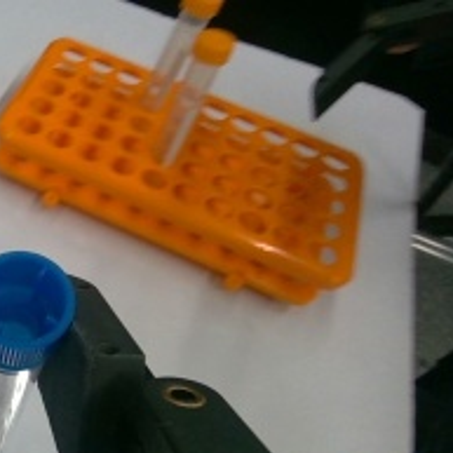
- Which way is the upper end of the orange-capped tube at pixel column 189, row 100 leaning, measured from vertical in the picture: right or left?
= right
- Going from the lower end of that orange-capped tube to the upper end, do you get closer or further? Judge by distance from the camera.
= closer
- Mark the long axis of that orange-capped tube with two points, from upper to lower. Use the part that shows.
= column 220, row 29 and column 161, row 164
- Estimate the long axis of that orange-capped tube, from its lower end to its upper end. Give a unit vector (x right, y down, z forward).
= (0.38, -0.64, -0.67)
